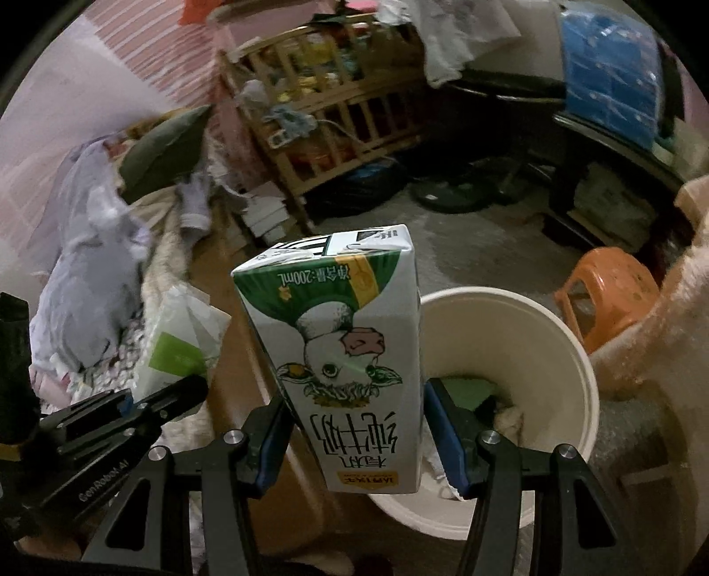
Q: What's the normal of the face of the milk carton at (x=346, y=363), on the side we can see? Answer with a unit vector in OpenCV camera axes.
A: [-0.10, 0.34, -0.94]
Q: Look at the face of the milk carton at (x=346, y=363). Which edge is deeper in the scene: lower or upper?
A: lower
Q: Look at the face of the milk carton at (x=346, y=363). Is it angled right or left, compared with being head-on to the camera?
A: left
